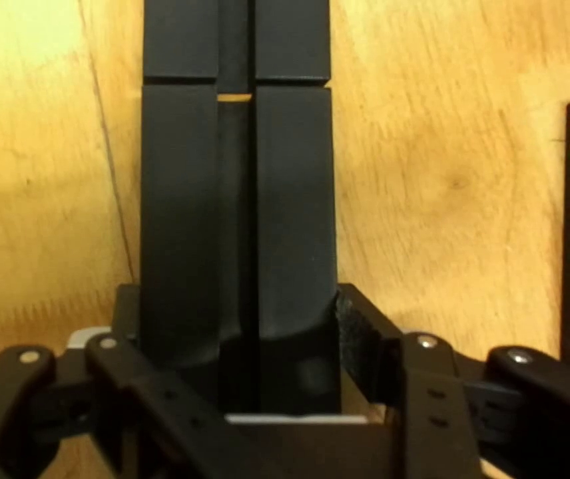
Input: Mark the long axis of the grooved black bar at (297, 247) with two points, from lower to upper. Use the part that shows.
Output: (300, 414) and (294, 82)
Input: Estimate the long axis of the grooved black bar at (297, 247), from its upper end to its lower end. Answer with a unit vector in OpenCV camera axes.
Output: [0.01, 0.99, -0.11]
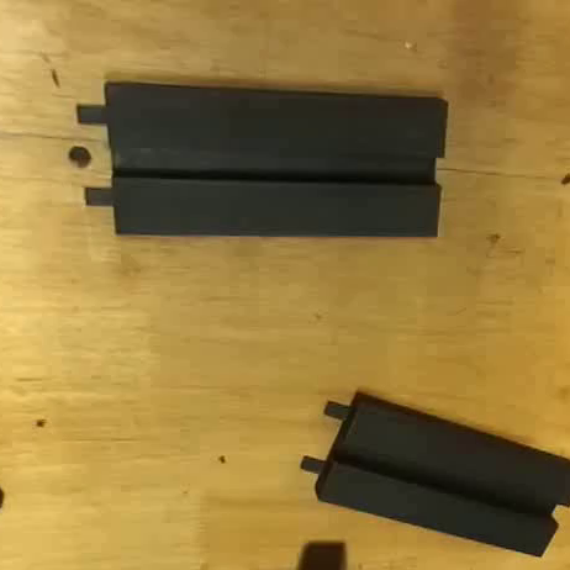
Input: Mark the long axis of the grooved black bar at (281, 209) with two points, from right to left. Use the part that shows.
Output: (439, 213) and (114, 205)
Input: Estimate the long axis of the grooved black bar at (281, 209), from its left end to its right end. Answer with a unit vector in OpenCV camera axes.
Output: [0.99, -0.01, 0.12]
